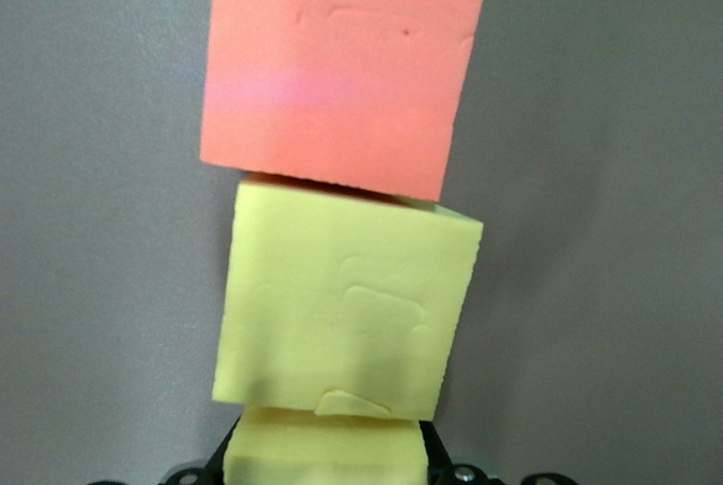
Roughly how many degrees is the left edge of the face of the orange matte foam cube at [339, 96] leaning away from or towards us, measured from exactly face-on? towards by 5°
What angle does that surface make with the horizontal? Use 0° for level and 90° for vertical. 3°
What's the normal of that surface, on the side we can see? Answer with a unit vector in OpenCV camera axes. (0.14, 0.23, -0.96)
